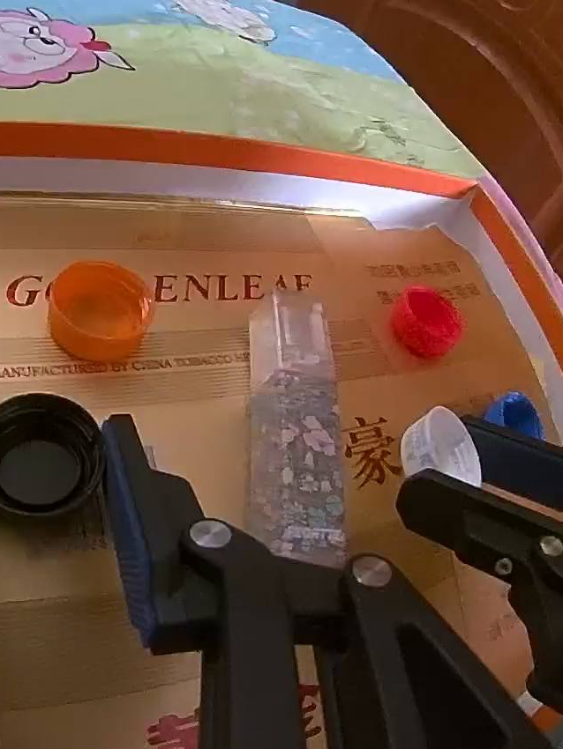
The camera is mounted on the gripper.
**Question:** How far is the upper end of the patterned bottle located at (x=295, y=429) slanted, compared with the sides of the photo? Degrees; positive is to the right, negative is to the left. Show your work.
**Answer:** Ends: upper (x=285, y=288); lower (x=293, y=570)
Result: -2

